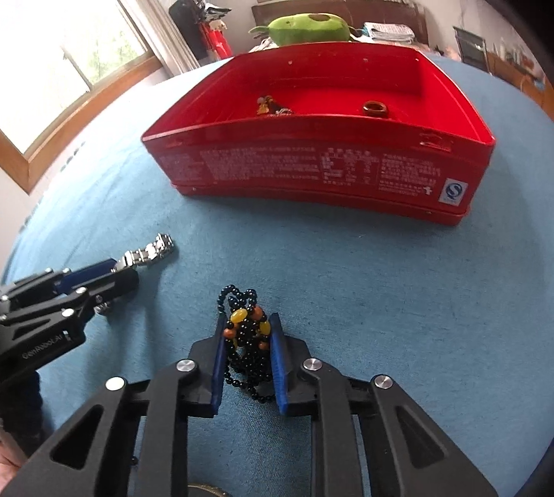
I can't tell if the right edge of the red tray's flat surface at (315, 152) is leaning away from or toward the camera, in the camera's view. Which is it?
toward

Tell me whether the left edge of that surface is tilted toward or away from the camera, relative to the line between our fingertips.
away

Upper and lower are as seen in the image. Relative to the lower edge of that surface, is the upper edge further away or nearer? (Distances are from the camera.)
nearer

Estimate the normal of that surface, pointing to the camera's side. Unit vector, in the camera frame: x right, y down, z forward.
(-0.30, 0.83, -0.46)

